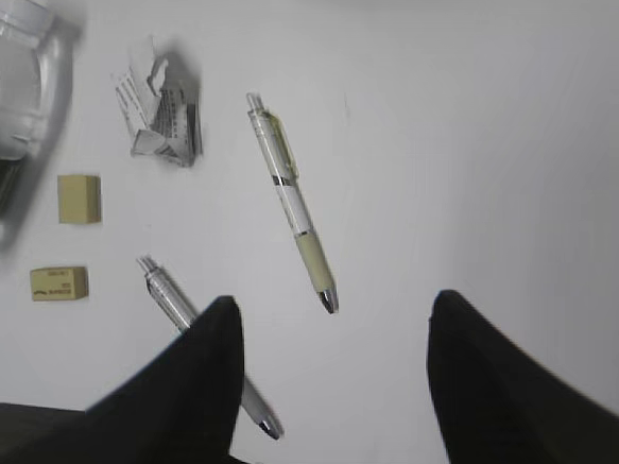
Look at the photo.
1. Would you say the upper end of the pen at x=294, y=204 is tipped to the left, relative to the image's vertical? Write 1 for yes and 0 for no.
1
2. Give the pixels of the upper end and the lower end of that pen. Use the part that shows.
x=254, y=91 and x=333, y=313
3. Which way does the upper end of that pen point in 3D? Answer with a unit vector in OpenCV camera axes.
[-0.33, -0.94, -0.02]
